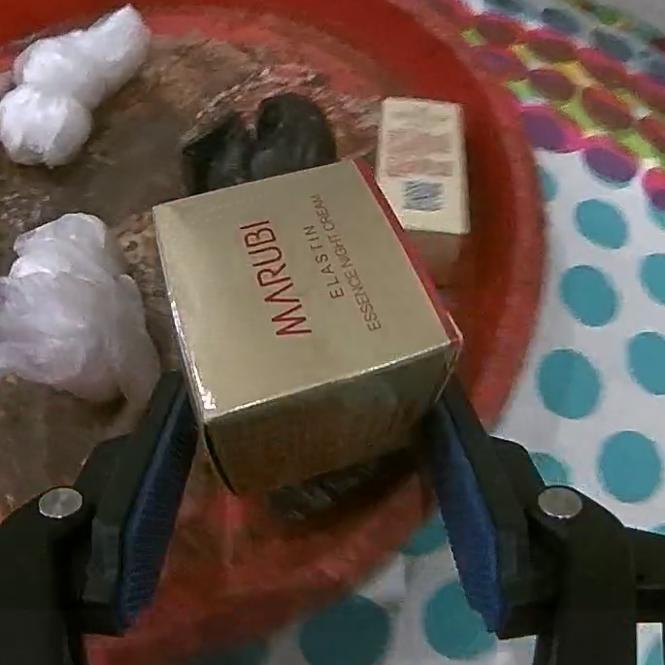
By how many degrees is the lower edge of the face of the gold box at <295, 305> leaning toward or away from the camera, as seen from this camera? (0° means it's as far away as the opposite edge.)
28 deg toward the camera.
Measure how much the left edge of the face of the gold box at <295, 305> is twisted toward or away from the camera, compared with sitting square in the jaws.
1 deg toward the camera.
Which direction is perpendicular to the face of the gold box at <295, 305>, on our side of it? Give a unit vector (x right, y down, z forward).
[0.06, -0.44, -0.90]
